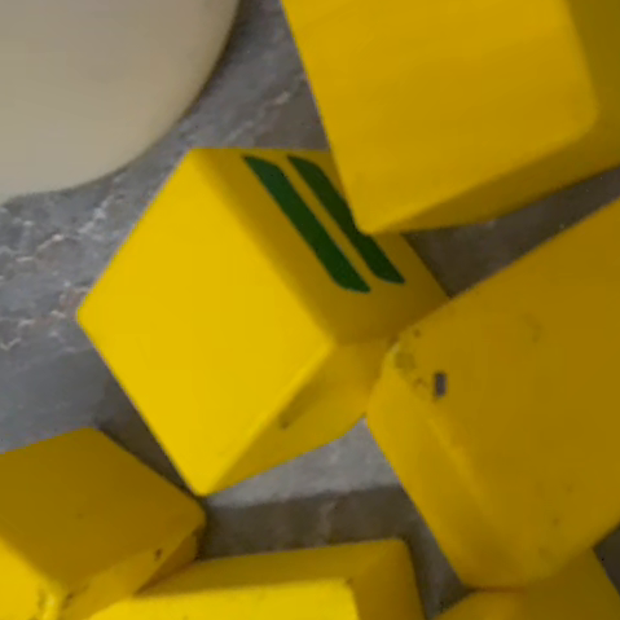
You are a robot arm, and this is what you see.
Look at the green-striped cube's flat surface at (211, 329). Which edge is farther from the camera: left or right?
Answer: Left
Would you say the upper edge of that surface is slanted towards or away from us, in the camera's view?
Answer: Towards
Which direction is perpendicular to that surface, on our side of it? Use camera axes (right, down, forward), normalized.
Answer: x=-0.60, y=0.16, z=-0.79
